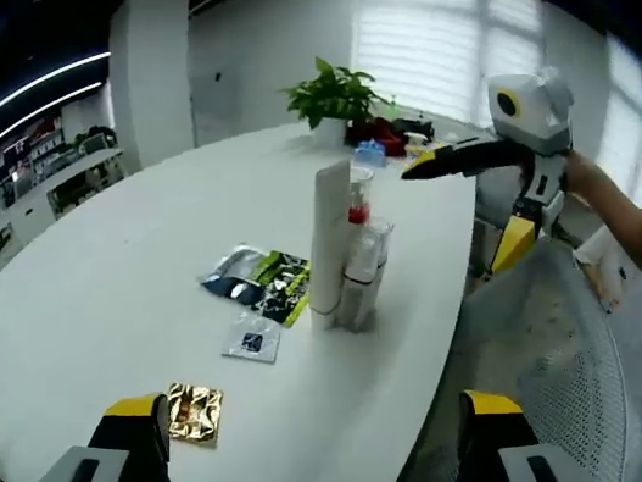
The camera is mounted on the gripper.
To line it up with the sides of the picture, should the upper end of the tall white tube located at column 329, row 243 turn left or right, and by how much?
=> Turn it 4 degrees left.
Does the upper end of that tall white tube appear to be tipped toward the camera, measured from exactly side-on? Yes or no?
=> Yes.
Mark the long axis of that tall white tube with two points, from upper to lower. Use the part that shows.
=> column 334, row 159 and column 322, row 328
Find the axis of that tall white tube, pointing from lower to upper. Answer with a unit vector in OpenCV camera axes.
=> [0.05, -0.85, -0.53]
